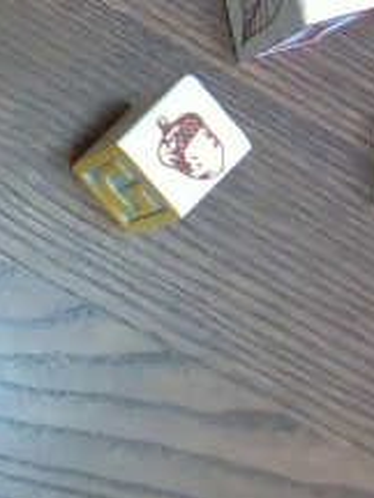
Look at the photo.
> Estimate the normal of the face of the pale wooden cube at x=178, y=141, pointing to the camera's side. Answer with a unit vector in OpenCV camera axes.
(0.55, -0.11, -0.82)
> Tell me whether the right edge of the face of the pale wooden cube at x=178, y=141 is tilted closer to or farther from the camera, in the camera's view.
farther
